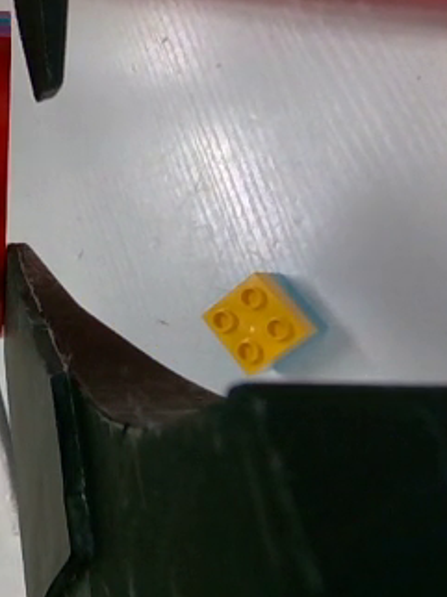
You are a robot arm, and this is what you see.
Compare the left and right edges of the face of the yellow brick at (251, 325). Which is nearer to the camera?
Right
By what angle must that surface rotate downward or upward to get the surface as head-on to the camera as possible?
Turn it up by 6 degrees
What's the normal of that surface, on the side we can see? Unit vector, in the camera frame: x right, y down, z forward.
[-0.27, 0.06, -0.96]
